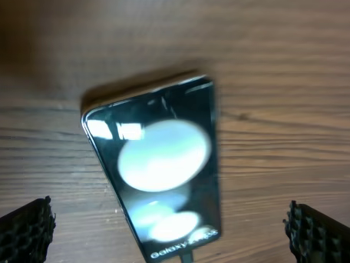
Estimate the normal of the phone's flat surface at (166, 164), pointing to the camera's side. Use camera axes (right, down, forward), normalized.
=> (0.29, 0.55, -0.78)
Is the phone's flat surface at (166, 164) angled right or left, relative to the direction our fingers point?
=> right
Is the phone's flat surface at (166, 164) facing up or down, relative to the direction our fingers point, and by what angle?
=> 8 degrees down
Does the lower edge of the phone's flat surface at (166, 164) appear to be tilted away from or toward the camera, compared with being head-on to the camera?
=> away from the camera
